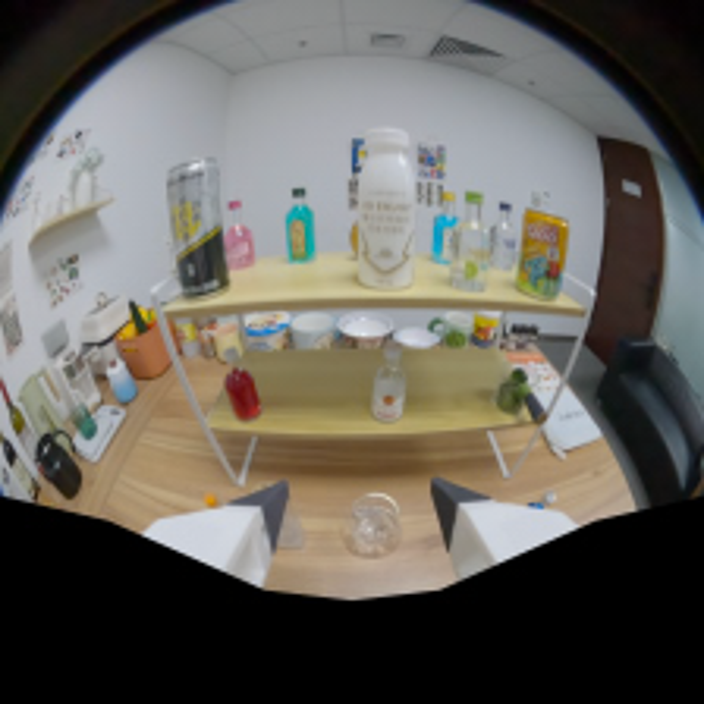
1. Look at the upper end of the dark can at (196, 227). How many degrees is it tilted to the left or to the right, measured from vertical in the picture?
7 degrees left
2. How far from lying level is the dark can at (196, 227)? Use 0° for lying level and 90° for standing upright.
89 degrees
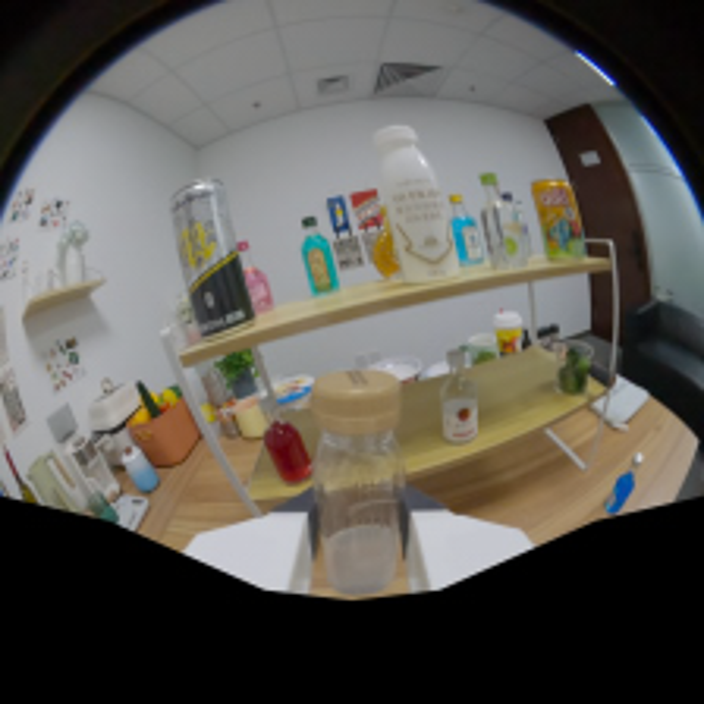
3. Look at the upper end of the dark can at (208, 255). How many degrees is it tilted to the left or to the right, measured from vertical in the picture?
13 degrees left
